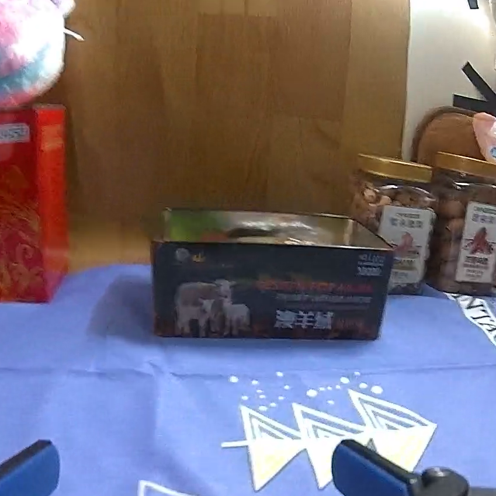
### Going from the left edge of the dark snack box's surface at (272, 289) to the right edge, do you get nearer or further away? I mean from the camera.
further away

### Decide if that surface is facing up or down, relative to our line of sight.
down

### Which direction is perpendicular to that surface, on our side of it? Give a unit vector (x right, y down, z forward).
(0.11, 0.28, -0.95)

